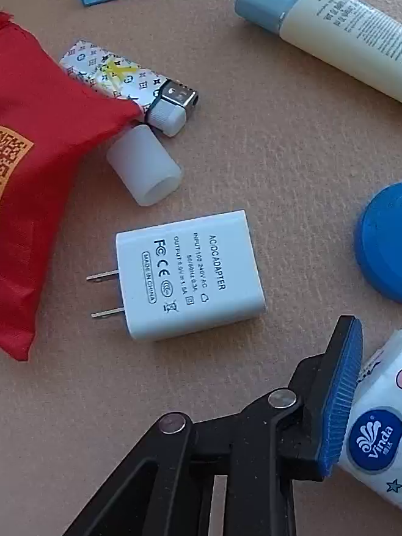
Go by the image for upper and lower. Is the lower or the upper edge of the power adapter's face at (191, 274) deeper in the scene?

the upper edge

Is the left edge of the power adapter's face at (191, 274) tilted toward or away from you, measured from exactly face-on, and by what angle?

8° away from me

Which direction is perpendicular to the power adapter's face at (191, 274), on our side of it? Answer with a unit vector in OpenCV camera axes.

(-0.10, -0.21, -0.97)

